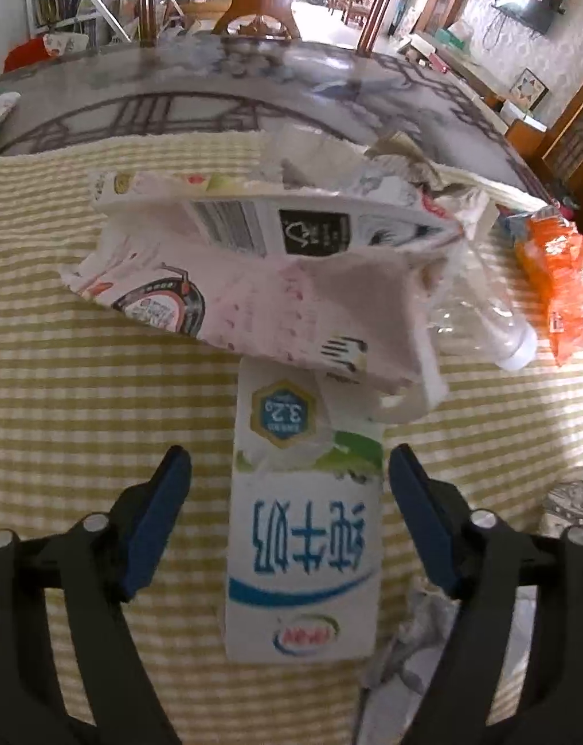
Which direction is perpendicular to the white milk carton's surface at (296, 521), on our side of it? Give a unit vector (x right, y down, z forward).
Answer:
[0.14, -0.34, -0.93]
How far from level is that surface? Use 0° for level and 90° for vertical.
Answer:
2 degrees
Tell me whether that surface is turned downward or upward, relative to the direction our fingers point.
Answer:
Upward
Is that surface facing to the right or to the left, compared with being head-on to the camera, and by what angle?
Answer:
To the right by 9 degrees
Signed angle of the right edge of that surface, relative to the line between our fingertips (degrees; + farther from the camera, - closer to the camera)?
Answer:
7
